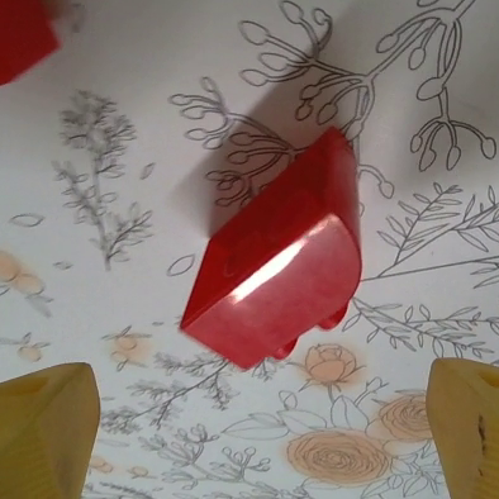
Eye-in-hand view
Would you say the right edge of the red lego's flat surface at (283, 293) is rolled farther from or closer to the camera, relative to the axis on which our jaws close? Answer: closer
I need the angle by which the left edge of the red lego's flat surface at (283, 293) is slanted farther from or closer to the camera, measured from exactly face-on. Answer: 8 degrees farther
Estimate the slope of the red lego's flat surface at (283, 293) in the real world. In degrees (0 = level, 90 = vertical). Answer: 1 degree
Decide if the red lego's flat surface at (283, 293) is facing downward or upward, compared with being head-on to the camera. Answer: down
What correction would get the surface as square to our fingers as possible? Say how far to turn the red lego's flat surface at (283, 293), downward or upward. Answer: turn it 8 degrees up
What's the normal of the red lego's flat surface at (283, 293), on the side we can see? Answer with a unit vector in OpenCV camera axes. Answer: [-0.15, 0.63, -0.76]
